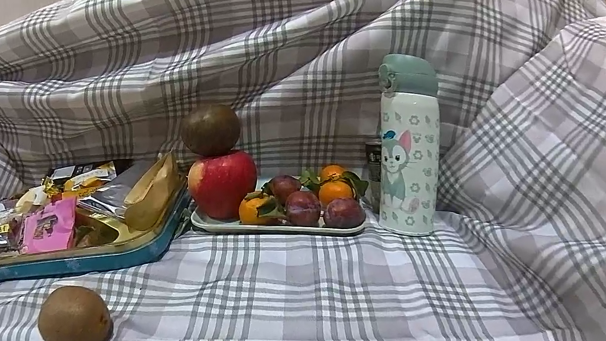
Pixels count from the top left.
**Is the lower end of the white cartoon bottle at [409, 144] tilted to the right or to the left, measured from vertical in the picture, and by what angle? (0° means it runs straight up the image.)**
1° right

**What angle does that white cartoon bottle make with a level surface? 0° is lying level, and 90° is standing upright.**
77°

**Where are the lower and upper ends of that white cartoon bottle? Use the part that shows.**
[407, 234] and [404, 54]

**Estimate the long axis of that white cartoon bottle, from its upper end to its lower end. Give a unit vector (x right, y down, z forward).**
(0.04, 0.99, 0.14)

